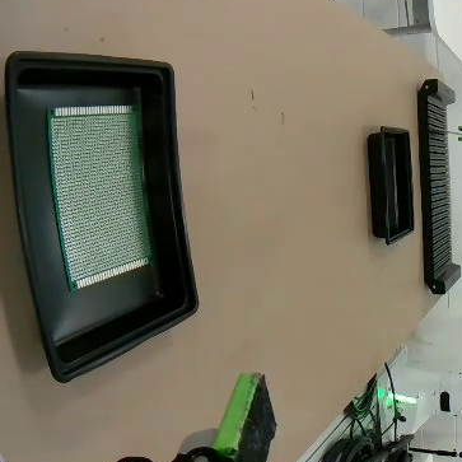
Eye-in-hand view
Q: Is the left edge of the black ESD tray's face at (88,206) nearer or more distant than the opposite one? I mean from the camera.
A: Nearer
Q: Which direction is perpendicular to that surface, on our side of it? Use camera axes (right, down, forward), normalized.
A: (0.78, 0.00, -0.63)
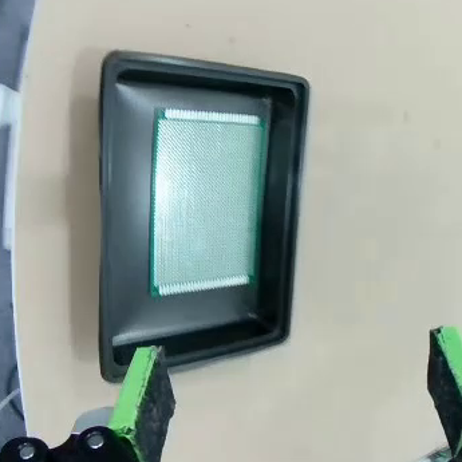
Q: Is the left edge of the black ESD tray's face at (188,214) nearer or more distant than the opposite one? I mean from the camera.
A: Nearer
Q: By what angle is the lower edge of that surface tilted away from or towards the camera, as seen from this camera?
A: 12 deg away
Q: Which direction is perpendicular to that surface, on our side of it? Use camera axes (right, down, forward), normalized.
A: (0.52, 0.21, -0.83)
